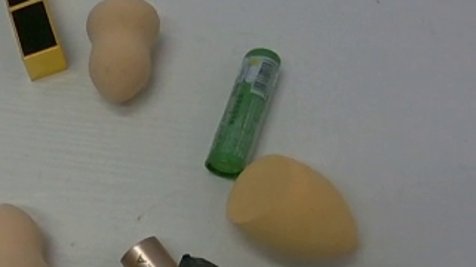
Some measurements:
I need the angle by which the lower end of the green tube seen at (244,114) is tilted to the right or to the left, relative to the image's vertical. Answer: left by 20 degrees
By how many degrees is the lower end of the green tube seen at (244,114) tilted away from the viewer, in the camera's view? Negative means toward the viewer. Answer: -26
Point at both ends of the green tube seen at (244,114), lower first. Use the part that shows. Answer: (221,176) and (268,49)
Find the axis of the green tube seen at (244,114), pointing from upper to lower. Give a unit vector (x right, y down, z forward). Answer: [-0.29, 0.87, -0.41]
